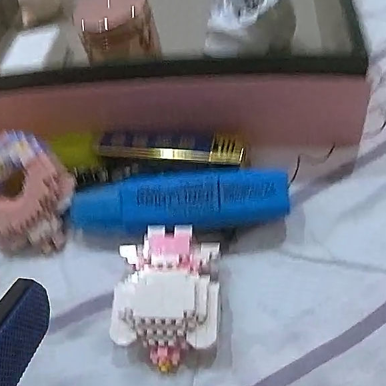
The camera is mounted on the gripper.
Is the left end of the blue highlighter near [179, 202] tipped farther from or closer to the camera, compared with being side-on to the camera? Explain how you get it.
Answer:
Ends: left [69, 212]; right [289, 191]
Axis, right to left (right, down, forward): [-0.97, 0.10, 0.22]
Result: Farther.
